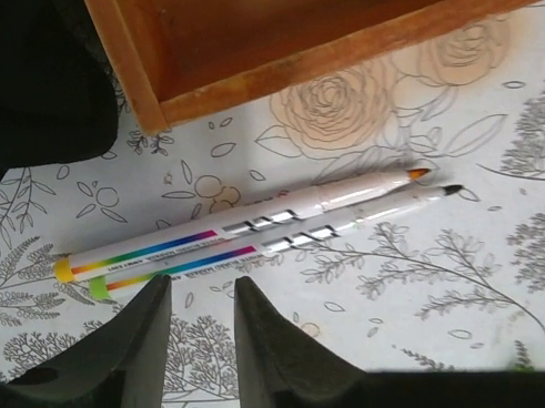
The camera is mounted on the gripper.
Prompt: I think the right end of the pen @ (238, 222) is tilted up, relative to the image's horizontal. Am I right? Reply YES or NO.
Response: YES

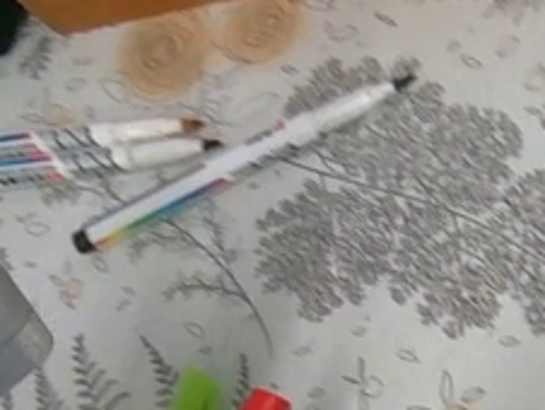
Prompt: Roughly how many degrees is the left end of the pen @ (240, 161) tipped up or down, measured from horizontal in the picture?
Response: 28 degrees down

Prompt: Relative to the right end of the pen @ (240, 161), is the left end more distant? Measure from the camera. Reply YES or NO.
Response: YES

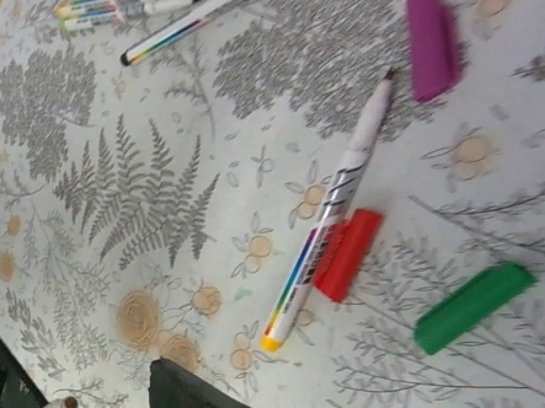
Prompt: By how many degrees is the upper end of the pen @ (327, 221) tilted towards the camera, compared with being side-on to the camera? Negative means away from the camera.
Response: 4

